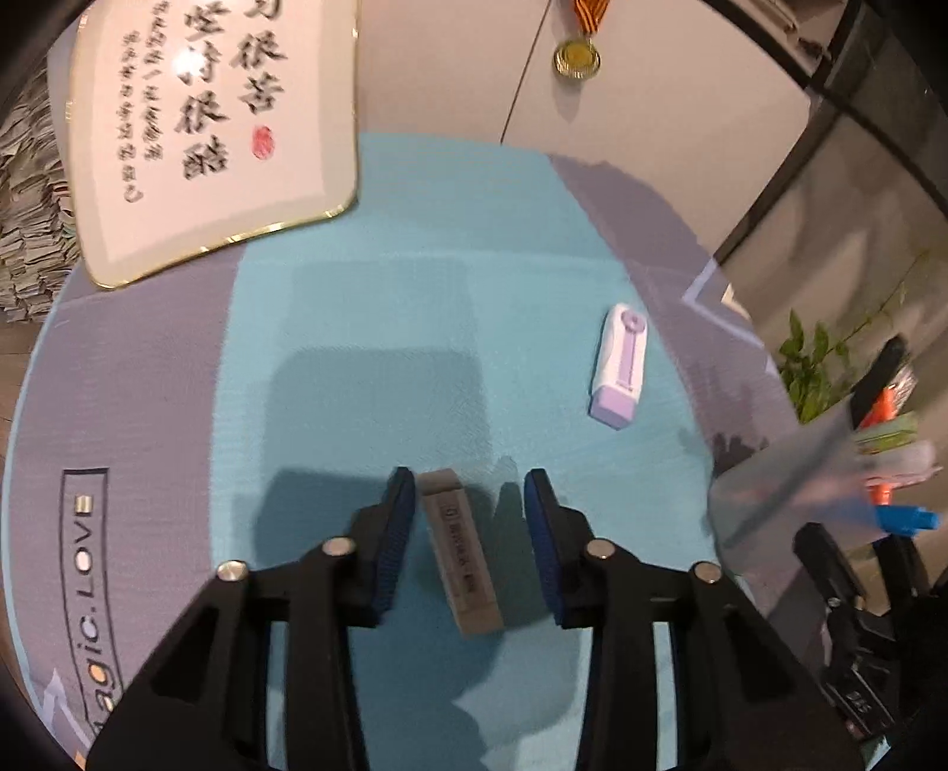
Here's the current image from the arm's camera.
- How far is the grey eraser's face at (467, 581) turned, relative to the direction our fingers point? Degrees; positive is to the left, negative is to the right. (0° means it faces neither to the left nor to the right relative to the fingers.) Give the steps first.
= Normal (right, down, forward): [0.14, -0.46, -0.88]
Fingers: [-0.01, -0.26, 0.97]
Result: -10
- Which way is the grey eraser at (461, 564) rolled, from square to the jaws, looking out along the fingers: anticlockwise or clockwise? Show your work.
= Ends: upper (440, 491); lower (484, 636)
Axis, lower to upper (right, down, forward): [-0.28, -0.86, 0.43]
Fingers: [-0.01, -0.26, 0.97]
Result: Anticlockwise
